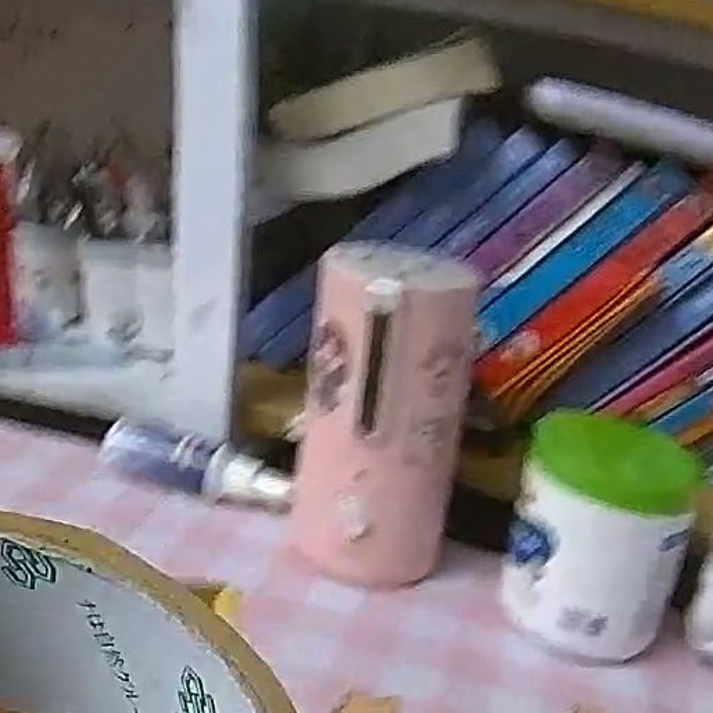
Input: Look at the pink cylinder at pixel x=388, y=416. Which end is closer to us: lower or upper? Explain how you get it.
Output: Ends: upper x=406, y=245; lower x=362, y=587
Axis, lower to upper (right, down, forward): (0.11, -0.95, -0.28)
Result: Upper
